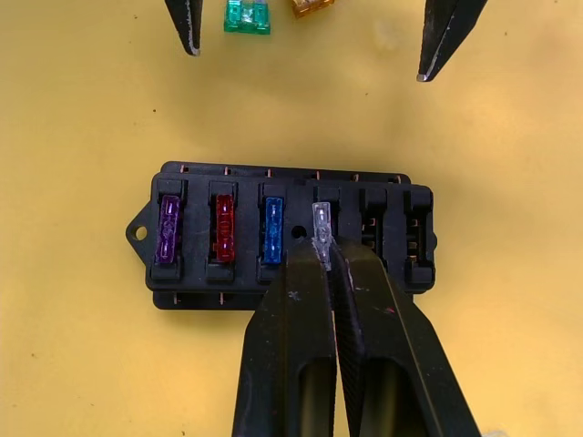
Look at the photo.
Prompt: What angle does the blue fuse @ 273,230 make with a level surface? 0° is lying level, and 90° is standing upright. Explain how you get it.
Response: Ends: lower 272,264; upper 275,197
Axis, upper to lower (right, down, forward): [-0.04, 1.00, -0.09]
Up: [0.13, -0.11, -0.98]
Result: 2°

